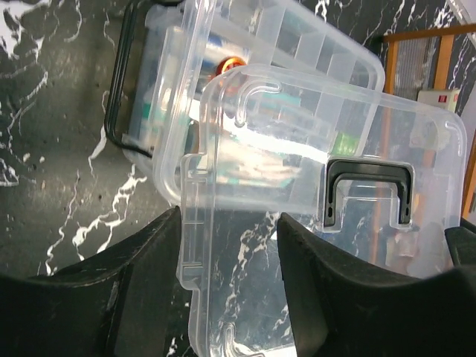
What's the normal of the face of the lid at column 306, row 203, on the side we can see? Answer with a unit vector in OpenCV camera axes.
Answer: (0.45, 0.09, -0.89)
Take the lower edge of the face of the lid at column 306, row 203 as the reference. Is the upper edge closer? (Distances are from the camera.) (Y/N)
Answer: Y
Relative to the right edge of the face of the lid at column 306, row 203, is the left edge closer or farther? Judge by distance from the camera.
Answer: closer
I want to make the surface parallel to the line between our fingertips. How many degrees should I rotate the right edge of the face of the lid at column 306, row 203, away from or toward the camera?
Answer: turn it toward the camera by 26 deg
